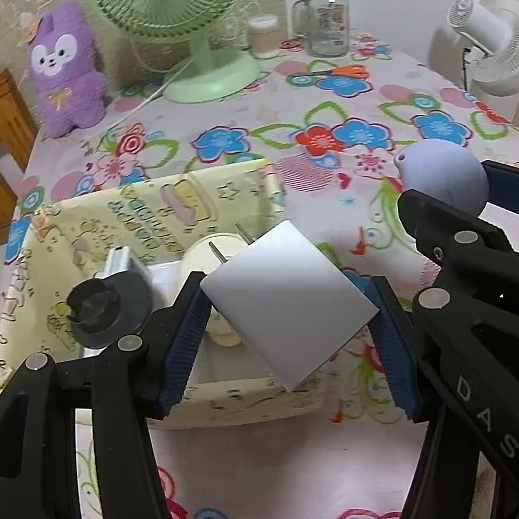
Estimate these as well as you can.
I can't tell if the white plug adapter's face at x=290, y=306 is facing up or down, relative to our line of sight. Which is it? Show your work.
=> Normal (right, down, forward): x=-0.08, y=-0.37, z=-0.92
Result: Up
